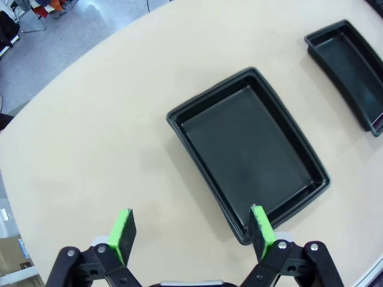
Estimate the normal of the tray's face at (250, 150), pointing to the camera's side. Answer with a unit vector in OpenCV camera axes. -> (-0.10, -0.19, -0.98)
